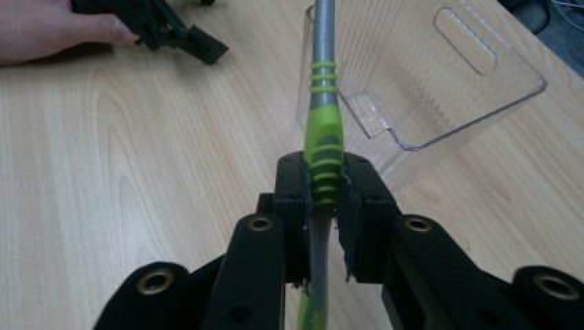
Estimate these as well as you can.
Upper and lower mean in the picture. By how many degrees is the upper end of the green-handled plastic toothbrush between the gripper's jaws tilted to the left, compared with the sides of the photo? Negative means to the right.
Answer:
-1
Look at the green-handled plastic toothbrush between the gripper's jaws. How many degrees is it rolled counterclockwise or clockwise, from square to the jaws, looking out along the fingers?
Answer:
0°
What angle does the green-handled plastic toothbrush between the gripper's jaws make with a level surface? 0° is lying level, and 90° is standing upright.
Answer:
33°
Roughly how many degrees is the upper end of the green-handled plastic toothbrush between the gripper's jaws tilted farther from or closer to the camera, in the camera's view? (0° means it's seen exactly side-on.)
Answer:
7° closer
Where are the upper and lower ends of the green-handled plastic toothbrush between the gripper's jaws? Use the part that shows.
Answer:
(x=327, y=0) and (x=318, y=329)
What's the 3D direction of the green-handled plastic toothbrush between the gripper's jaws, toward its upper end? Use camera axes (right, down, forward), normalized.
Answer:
(0.01, -1.00, -0.10)
